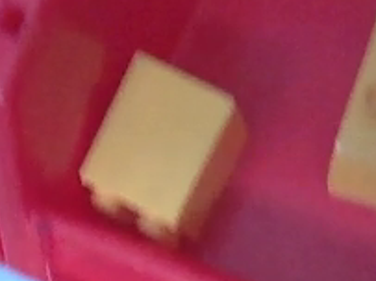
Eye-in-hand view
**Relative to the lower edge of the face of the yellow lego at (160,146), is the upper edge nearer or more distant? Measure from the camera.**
More distant

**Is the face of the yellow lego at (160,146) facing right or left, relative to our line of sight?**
Left

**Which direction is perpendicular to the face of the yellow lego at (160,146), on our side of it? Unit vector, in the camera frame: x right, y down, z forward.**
[-0.20, -0.29, -0.94]

